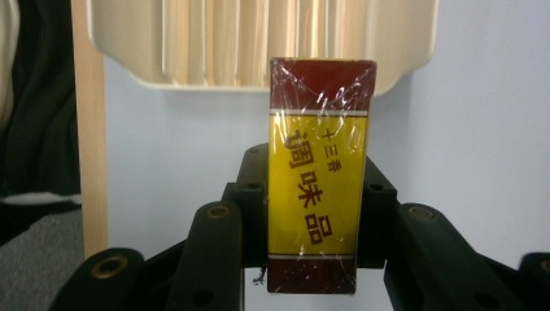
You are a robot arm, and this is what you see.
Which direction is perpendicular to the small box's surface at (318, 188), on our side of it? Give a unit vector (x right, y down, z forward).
x=-0.03, y=0.14, z=-0.99

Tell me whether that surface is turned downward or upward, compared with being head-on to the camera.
Down

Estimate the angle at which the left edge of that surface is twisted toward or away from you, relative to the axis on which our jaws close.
Away by 2°

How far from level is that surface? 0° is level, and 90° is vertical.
7°

